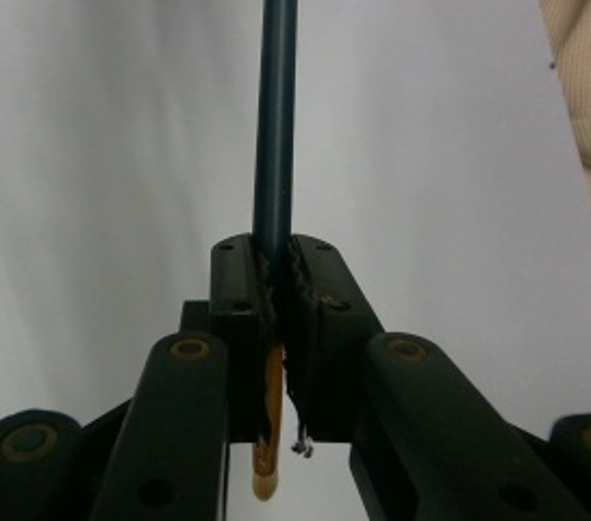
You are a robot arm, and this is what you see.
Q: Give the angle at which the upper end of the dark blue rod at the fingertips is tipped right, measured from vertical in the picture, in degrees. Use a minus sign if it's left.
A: 2
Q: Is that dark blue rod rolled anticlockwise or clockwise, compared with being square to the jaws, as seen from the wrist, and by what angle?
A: 2 deg clockwise
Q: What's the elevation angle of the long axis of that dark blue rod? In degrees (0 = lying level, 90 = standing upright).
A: 3 deg
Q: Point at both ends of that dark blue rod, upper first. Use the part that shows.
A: 281,0 and 268,287
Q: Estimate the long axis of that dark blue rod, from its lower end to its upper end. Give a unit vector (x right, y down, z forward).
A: [0.05, -0.99, -0.12]
